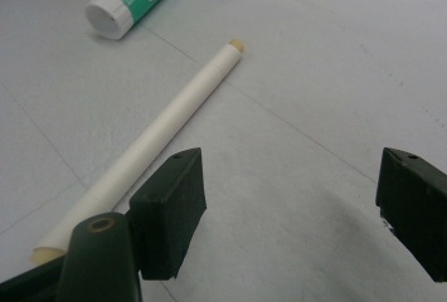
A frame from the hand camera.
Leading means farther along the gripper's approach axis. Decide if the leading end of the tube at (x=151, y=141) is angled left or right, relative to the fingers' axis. right
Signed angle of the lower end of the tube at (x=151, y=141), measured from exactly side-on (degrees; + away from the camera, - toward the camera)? -23
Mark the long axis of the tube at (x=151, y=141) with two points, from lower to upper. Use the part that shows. (x=37, y=265) and (x=242, y=43)
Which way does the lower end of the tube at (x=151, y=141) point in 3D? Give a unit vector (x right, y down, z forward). x=-0.52, y=0.74, z=-0.43
